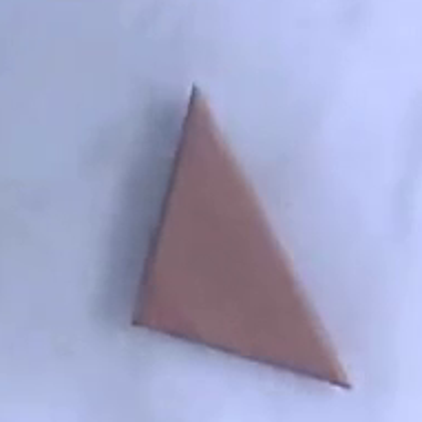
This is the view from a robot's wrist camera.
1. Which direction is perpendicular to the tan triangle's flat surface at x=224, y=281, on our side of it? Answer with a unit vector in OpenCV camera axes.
(0.03, -0.02, -1.00)
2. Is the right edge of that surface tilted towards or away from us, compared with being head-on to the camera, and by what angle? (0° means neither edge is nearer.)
Away by 3°
